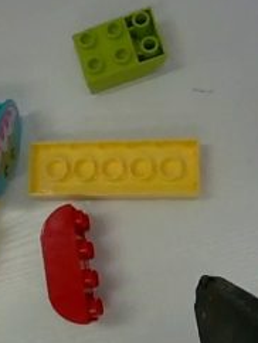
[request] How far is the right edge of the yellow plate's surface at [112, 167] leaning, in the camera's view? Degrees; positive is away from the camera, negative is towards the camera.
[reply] -6
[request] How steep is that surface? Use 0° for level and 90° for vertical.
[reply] 1 degree
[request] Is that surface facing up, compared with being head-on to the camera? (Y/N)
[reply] Y
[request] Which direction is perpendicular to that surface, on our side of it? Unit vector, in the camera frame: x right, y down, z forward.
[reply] (-0.07, -0.22, -0.97)
